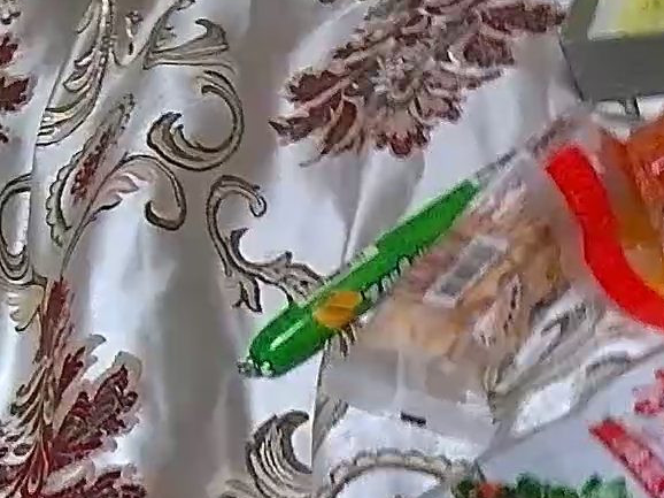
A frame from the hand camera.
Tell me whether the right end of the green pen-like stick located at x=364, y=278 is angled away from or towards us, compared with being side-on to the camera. Away
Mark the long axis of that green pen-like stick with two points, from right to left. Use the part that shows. x=485, y=180 and x=250, y=381
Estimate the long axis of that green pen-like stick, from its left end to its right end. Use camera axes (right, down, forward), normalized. (0.79, -0.59, 0.15)
